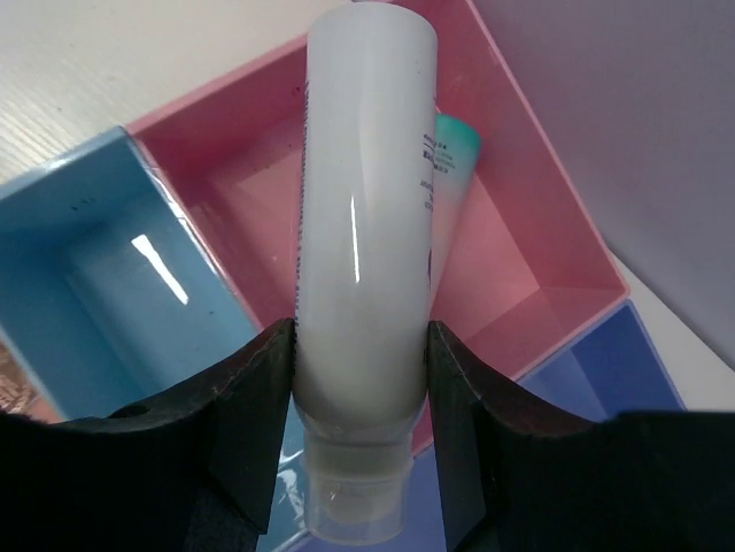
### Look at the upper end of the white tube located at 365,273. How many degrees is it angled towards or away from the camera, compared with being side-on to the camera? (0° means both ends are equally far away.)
0 degrees.

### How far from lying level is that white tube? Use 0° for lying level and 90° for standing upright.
1 degree.

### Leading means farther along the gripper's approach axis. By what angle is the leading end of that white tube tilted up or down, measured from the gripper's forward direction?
40 degrees up.

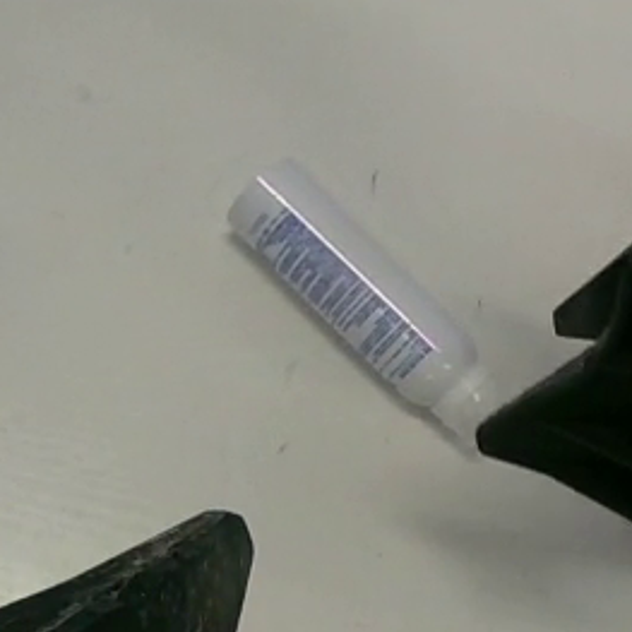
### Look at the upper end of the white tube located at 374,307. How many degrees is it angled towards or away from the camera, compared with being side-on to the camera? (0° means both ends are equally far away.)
4 degrees away.

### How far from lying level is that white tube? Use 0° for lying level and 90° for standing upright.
2 degrees.

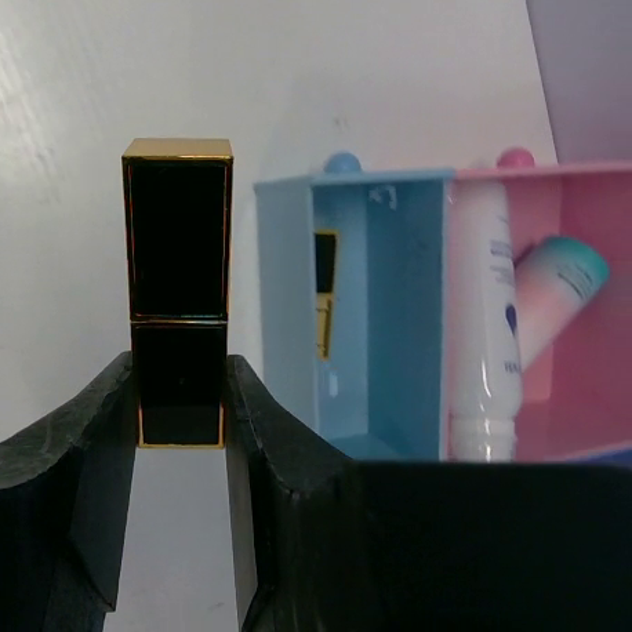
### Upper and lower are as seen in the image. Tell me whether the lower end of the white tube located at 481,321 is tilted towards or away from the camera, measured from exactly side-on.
Towards.

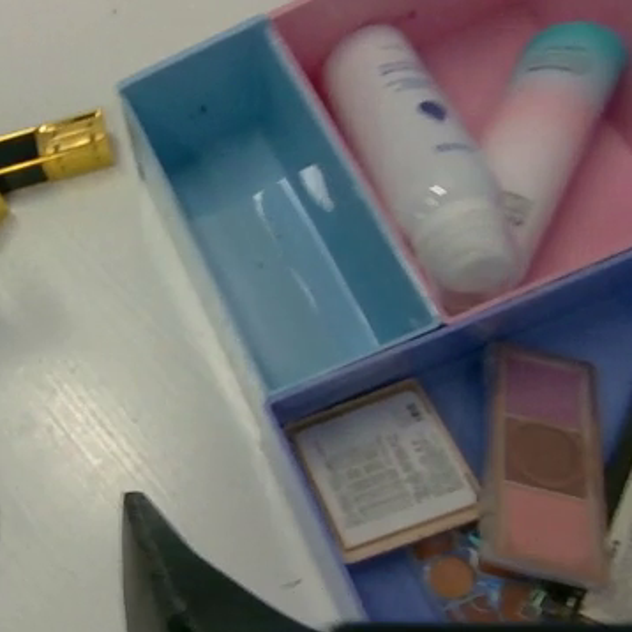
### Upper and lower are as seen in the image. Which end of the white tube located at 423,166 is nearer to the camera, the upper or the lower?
Lower.

